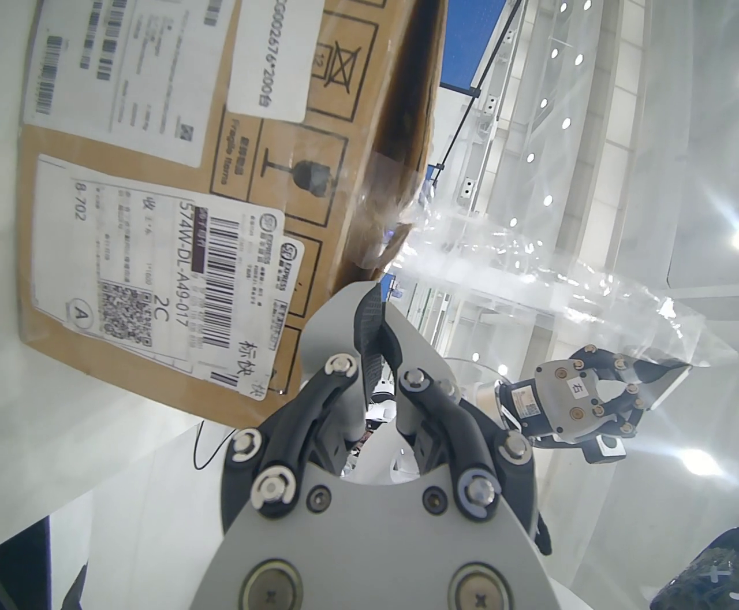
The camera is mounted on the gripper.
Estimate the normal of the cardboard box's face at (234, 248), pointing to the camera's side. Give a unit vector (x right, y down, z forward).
(-0.08, 0.23, -0.97)
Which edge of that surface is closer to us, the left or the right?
Right.
